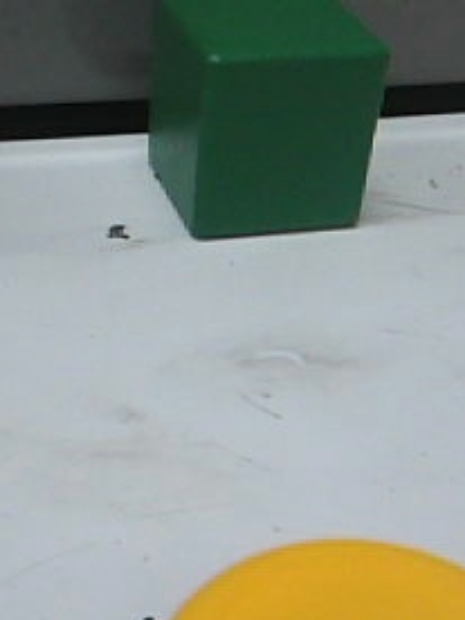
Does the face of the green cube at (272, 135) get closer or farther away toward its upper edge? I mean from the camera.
closer
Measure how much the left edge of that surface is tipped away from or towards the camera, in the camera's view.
towards by 20°
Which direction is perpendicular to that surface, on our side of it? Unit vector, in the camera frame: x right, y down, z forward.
(0.28, 0.53, -0.80)
